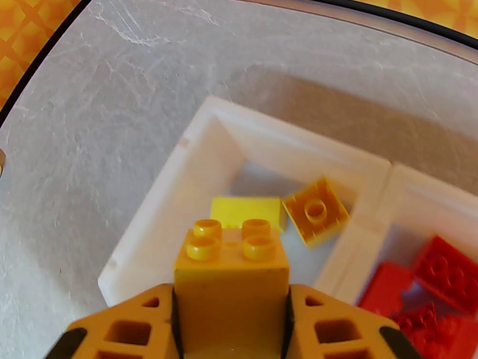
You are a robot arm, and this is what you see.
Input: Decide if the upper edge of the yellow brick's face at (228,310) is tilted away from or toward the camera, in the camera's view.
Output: Toward.
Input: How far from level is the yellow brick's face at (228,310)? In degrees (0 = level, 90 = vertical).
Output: 33 degrees.
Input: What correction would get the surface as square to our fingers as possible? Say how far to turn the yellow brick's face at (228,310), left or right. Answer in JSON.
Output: {"turn": "none", "degrees": 0}
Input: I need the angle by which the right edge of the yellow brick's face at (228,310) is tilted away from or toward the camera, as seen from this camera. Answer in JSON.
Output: {"direction": "away", "degrees": 1}
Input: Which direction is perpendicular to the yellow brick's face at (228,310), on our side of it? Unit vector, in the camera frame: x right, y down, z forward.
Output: x=0.04, y=0.14, z=-0.99
